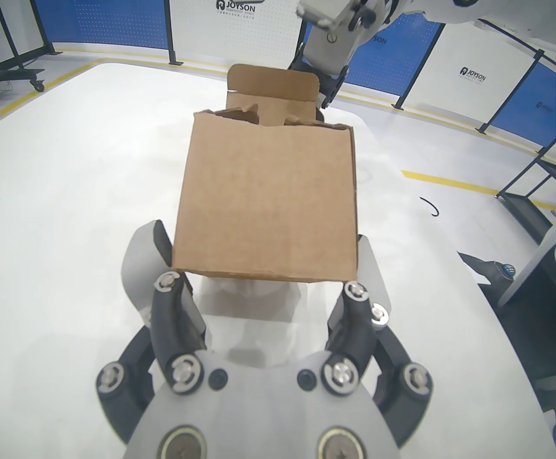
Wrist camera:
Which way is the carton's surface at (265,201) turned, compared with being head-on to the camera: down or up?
Up
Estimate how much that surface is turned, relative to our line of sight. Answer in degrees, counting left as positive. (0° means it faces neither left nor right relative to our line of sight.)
-1
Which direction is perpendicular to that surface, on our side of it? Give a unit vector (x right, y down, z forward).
[0.07, -0.22, -0.97]
